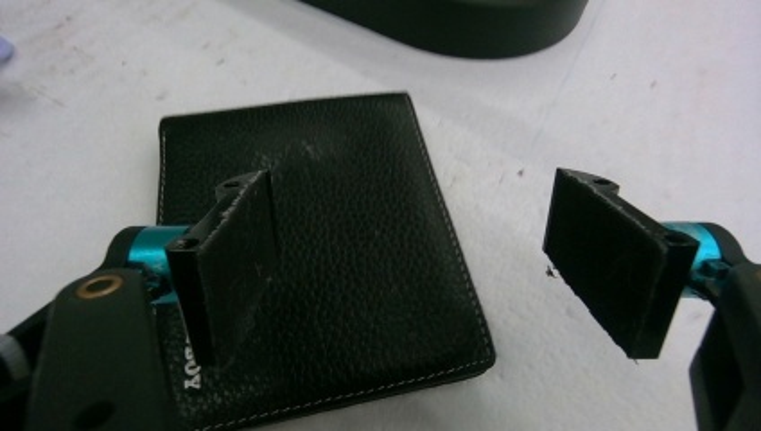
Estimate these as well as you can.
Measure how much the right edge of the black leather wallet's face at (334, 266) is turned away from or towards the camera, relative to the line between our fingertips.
Away by 2°.
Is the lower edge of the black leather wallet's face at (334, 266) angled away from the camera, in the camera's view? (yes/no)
No.
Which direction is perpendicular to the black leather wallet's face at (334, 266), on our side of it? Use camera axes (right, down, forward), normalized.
[0.04, -0.51, -0.86]
